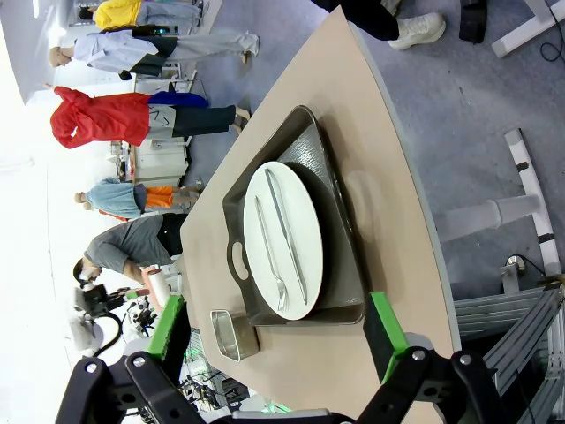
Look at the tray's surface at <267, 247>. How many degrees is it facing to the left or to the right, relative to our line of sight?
to the left by 60°
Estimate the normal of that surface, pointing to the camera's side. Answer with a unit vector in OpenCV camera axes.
(-0.83, 0.06, -0.55)
